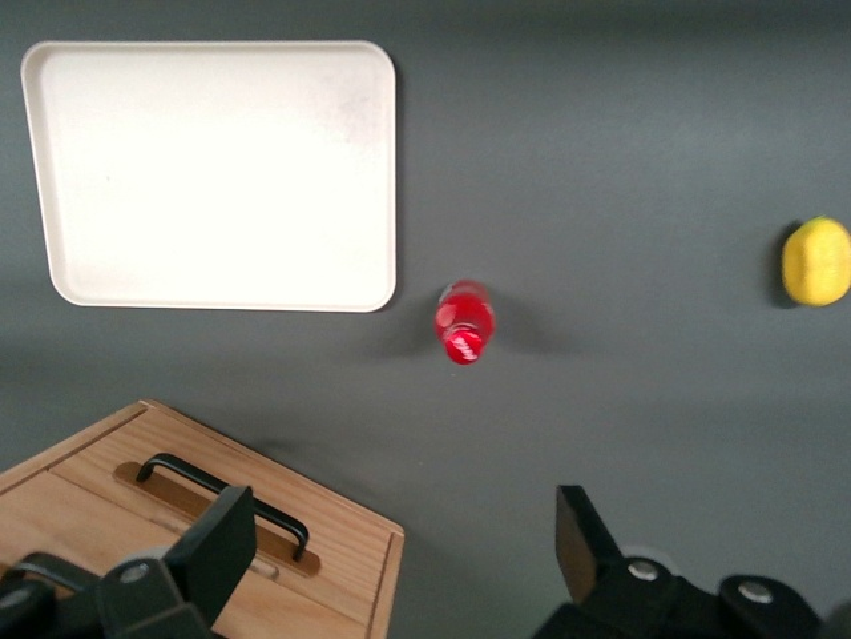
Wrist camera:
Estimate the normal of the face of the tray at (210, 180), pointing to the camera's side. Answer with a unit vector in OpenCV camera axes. [-0.04, 0.20, -0.98]
